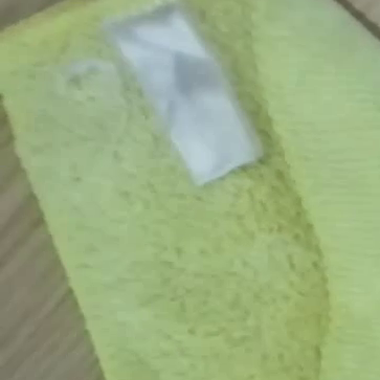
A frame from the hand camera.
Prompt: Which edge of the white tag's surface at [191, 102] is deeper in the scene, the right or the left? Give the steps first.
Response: Normal (right, down, forward): [-0.52, -0.05, -0.85]
Result: The left edge

